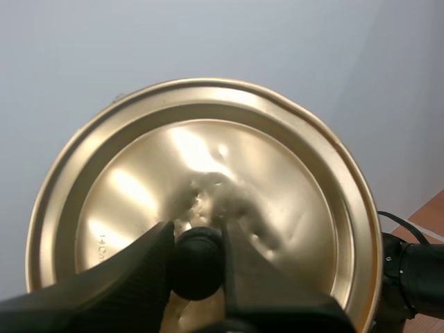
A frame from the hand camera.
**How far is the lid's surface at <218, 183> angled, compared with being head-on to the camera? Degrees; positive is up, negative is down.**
0

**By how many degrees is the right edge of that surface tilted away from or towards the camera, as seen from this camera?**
3° towards.

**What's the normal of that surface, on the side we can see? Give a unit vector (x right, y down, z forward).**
(-0.03, -0.07, -1.00)

